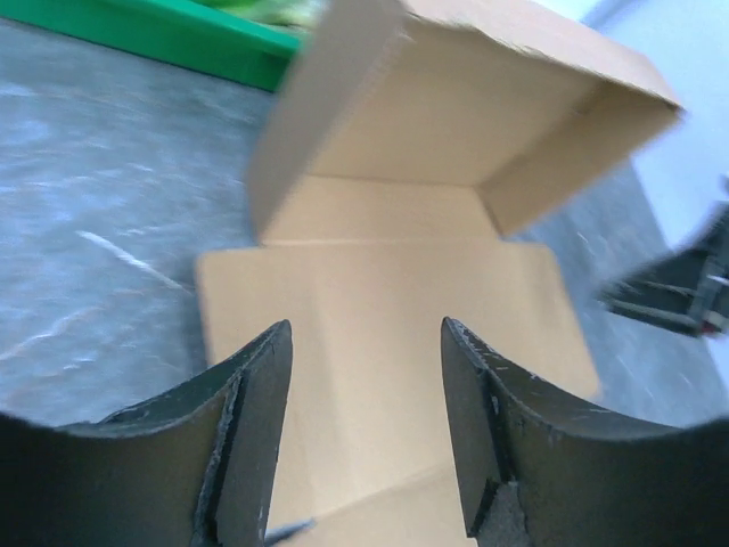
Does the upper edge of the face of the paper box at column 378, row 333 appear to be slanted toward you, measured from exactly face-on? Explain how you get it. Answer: Normal (right, down, forward): [0.51, -0.32, -0.80]
Result: no
